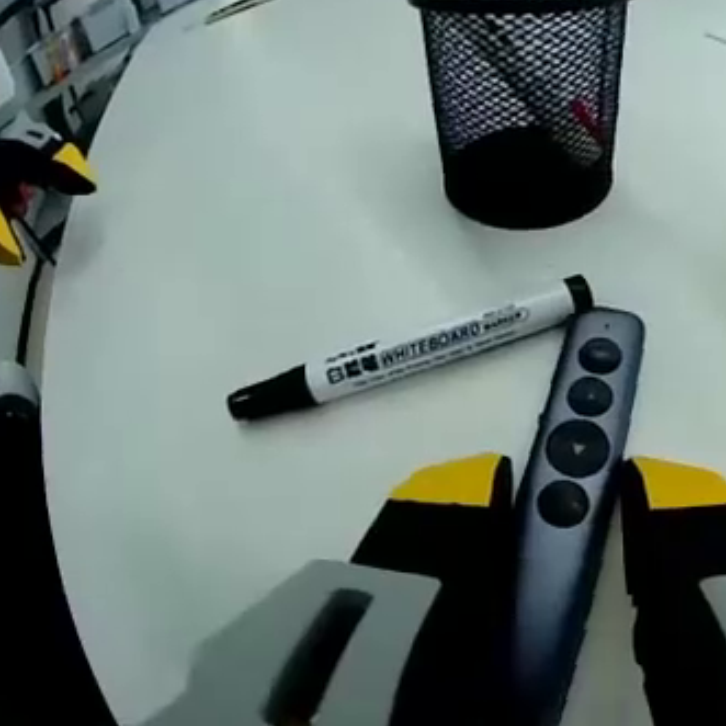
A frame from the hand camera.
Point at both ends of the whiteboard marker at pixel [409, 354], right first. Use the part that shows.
[592, 295] and [228, 406]

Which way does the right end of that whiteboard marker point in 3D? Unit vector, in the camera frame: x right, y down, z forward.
(0.94, -0.29, -0.16)

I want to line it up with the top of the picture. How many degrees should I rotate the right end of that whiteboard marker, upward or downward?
Turn it down by 17 deg.

